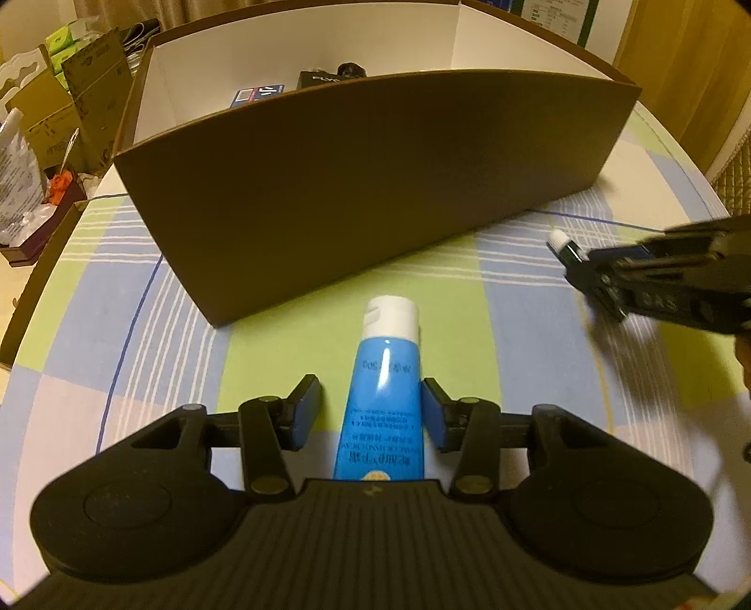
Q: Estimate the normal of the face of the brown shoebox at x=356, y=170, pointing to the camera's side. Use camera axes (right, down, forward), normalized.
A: (0.45, 0.78, -0.44)
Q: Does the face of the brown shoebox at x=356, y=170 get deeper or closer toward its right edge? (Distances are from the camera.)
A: deeper
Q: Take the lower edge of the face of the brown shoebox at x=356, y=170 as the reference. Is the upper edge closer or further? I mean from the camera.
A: closer
